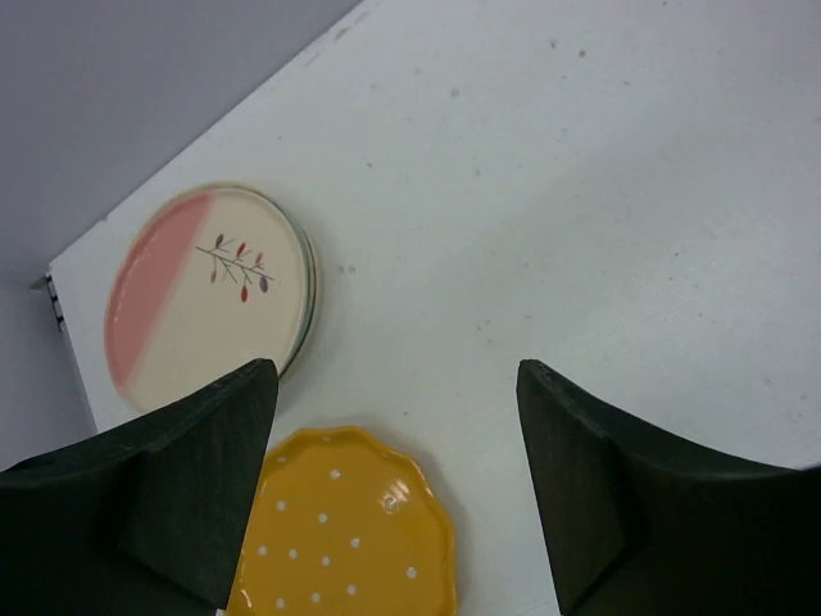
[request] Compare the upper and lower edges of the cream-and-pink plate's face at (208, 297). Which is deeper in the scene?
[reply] Upper
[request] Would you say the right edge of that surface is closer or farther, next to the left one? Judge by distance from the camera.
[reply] Closer
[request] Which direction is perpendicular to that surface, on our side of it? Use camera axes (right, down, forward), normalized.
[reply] [-0.35, -0.19, -0.92]
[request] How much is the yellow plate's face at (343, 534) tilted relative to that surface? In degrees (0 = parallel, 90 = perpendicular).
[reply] 3°
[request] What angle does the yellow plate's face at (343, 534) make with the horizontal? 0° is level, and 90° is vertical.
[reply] 1°
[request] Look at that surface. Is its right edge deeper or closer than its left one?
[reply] Closer
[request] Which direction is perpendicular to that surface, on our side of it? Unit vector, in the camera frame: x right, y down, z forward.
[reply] [-0.31, -0.22, -0.92]
